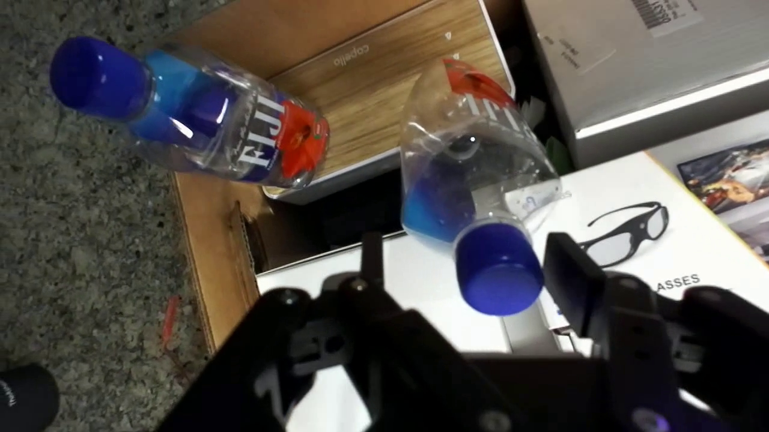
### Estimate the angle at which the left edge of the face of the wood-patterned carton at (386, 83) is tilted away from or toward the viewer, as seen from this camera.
away from the viewer by 15°

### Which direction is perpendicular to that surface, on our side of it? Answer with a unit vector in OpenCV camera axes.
x=-0.26, y=0.00, z=-0.97

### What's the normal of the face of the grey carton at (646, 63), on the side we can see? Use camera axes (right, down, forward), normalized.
x=-0.45, y=-0.37, z=-0.81

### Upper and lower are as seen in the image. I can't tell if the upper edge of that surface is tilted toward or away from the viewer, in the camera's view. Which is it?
away from the viewer

